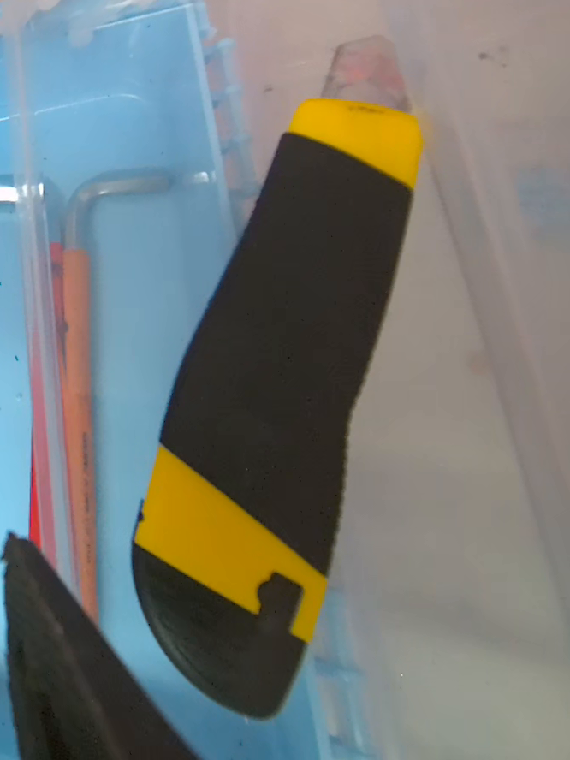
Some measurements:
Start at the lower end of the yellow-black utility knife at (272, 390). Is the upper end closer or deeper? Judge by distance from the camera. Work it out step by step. Ends: upper (354, 101); lower (189, 683)
Axis, lower to upper (right, down, forward): (0.28, -0.94, 0.21)
Result: Deeper
